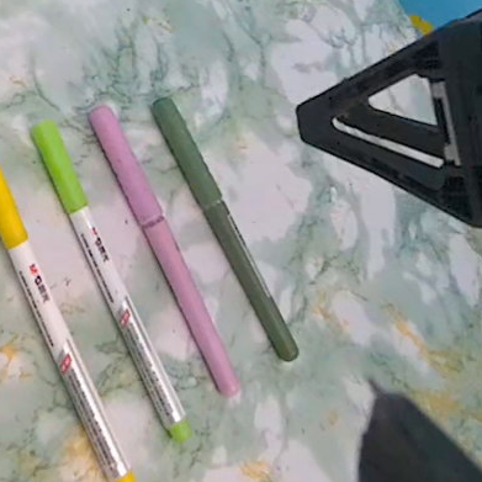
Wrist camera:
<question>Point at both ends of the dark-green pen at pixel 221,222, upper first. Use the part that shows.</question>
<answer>158,98 and 291,361</answer>
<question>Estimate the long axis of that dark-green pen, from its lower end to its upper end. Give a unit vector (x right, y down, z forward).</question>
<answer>x=-0.45, y=-0.88, z=-0.16</answer>
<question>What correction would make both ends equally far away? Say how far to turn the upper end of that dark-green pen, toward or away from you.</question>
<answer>Turn it away from me by 8°</answer>
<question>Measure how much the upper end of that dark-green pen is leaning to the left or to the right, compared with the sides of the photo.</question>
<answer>Left by 27°</answer>
